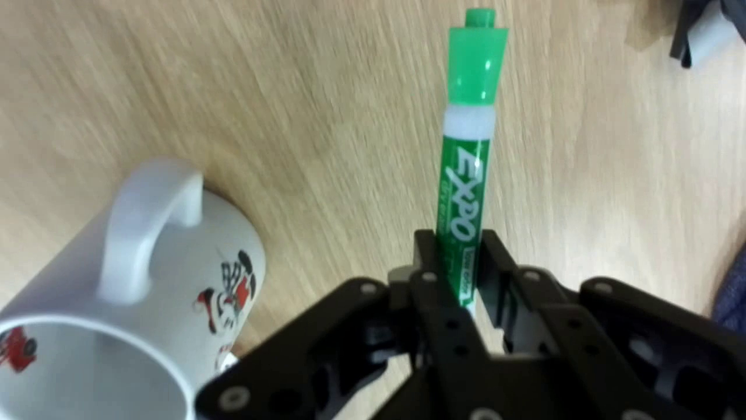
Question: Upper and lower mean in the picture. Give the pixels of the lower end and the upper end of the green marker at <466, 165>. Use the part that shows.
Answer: <450, 309> and <483, 9>

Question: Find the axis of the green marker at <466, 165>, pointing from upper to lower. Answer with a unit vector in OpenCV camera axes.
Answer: [-0.03, 0.93, 0.36]

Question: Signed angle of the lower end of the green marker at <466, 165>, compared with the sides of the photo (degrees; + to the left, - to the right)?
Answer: 6

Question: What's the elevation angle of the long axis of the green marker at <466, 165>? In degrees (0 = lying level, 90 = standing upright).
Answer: 9°

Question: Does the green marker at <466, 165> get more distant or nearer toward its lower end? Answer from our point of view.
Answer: more distant

